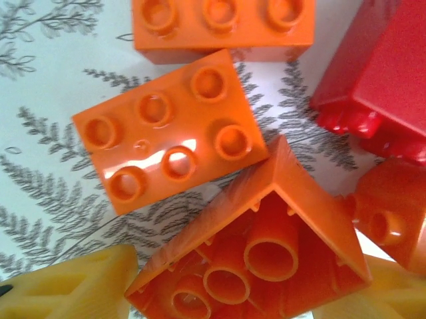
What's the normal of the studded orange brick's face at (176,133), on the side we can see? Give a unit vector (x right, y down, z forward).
(-0.06, 0.14, -0.99)
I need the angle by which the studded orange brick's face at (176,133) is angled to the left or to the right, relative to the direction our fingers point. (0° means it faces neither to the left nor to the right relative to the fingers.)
To the left by 2 deg.
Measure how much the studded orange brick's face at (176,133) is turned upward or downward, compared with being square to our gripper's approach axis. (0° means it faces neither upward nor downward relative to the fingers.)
Upward by 18 deg.
